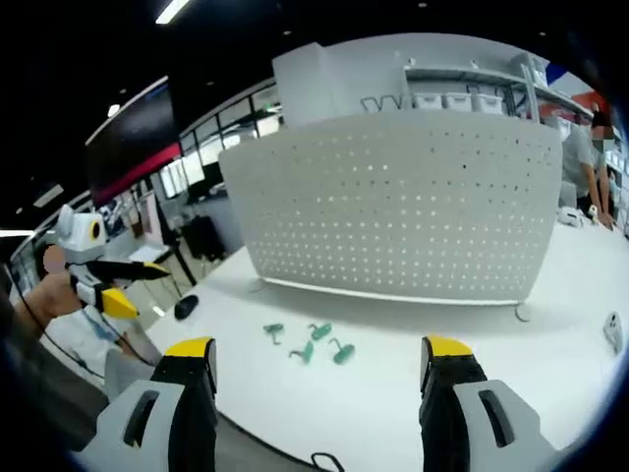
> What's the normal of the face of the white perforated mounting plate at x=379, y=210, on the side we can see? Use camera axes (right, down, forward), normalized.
[-0.41, 0.47, -0.78]
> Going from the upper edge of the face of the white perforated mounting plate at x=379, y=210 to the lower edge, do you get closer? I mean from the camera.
Nope
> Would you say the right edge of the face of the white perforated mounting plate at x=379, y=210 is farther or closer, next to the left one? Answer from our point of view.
Closer
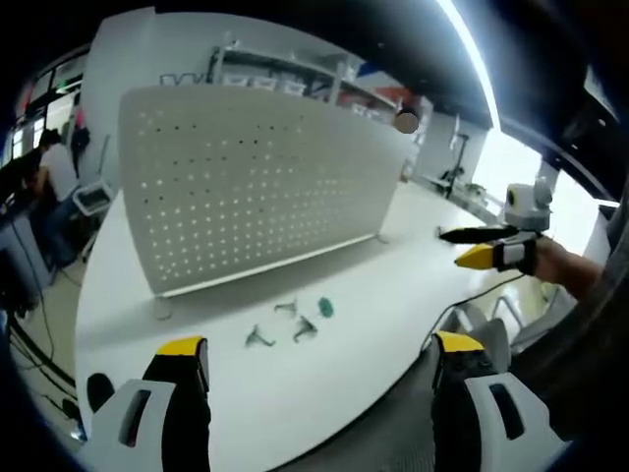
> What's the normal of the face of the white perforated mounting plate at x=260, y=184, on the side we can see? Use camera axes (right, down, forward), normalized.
[0.60, 0.51, -0.61]
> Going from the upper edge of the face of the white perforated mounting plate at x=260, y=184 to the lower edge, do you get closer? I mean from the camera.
Nope
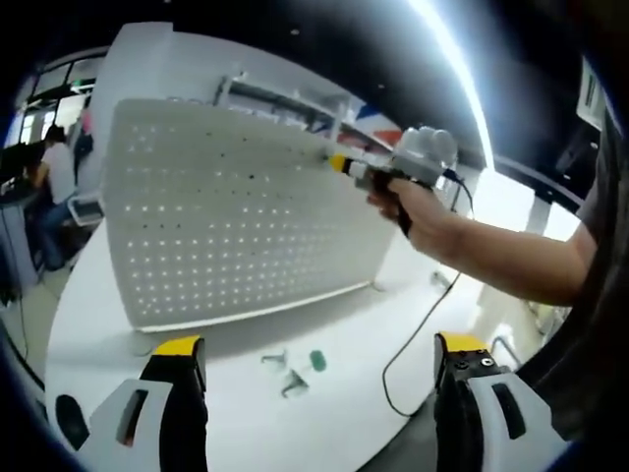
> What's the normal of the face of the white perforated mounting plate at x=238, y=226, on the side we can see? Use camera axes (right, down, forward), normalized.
[0.60, 0.42, -0.68]
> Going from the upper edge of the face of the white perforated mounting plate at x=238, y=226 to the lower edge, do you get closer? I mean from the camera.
Nope
